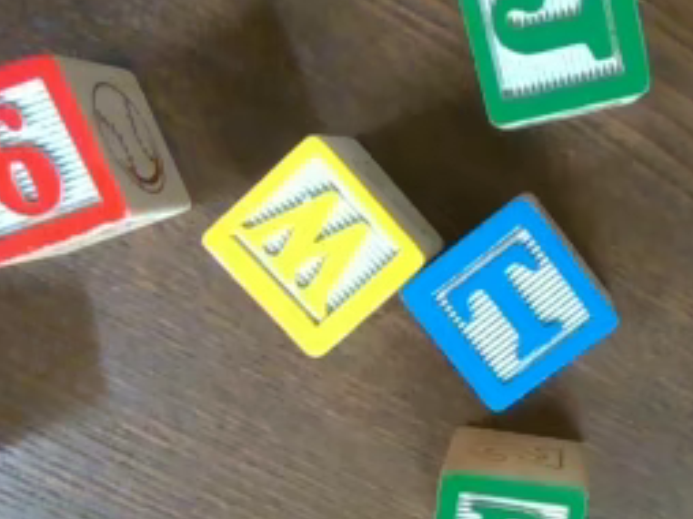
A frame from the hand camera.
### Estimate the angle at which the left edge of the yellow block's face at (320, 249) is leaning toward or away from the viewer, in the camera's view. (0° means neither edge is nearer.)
16 deg away from the viewer.

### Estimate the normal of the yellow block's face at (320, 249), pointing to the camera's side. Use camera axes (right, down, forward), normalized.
x=-0.24, y=0.12, z=-0.96

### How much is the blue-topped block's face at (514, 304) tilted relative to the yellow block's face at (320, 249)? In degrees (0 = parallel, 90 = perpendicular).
1 deg.

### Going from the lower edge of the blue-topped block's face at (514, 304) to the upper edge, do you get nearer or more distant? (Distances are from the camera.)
Nearer.

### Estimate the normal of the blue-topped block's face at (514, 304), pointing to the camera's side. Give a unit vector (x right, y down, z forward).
x=-0.23, y=0.12, z=-0.97

